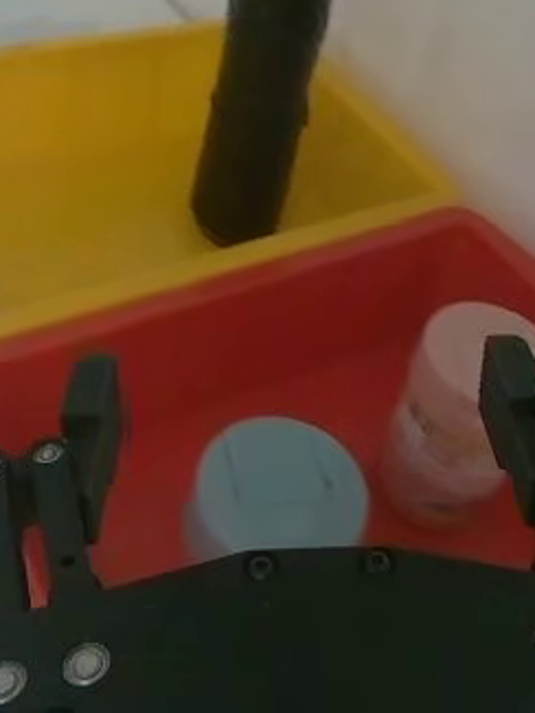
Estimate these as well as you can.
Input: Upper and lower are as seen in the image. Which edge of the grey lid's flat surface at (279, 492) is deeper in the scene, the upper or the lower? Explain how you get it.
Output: Normal (right, down, forward): (0.10, -0.62, -0.78)
Result: upper
